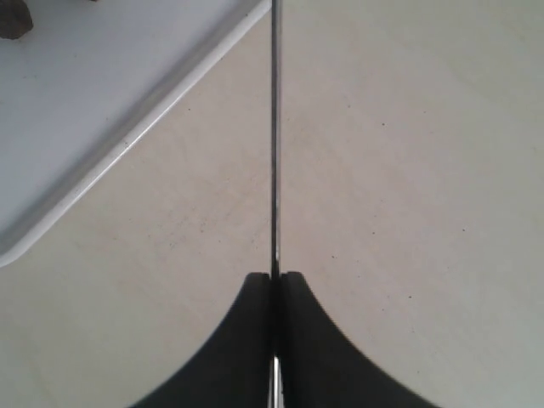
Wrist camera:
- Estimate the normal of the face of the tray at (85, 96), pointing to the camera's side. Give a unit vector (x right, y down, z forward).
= x=0.01, y=-0.02, z=-1.00
